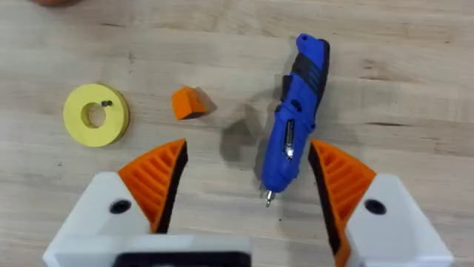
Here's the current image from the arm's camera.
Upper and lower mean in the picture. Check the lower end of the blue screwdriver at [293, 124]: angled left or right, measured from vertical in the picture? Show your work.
Ends: lower [268, 206]; upper [320, 37]
Result: Left.
